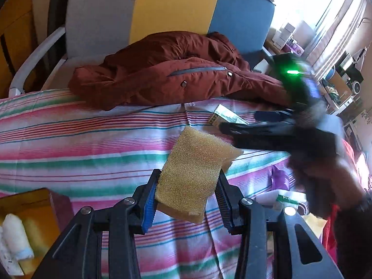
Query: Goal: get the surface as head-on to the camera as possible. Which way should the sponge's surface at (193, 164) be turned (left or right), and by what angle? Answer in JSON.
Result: {"turn": "left", "degrees": 7}
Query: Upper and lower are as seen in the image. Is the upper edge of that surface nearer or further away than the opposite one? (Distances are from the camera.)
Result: further away
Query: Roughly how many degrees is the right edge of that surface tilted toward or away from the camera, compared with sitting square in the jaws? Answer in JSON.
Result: {"direction": "away", "degrees": 3}
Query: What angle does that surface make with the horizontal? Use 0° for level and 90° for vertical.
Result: 12 degrees
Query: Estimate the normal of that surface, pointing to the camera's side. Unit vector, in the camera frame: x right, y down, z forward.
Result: (0.07, -0.57, -0.82)
